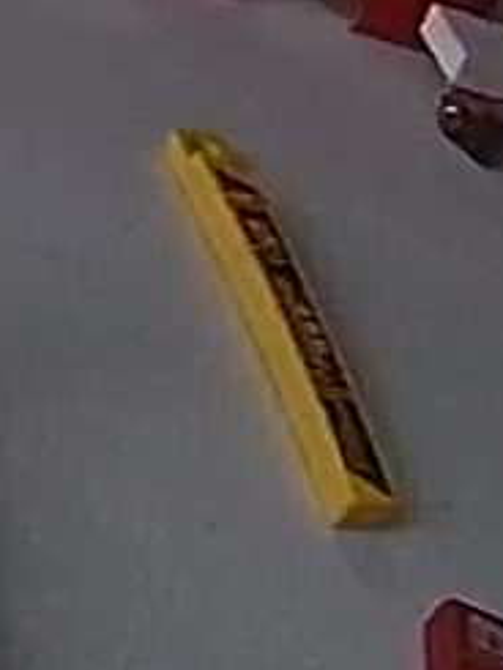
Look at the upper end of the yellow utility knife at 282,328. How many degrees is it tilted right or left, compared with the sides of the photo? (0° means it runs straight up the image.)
24° left.
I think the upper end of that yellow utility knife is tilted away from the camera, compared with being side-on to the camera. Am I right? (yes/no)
Yes.
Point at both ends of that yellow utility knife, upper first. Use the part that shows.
185,125 and 367,536
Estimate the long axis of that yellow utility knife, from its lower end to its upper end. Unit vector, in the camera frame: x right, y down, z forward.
[-0.35, -0.75, 0.56]
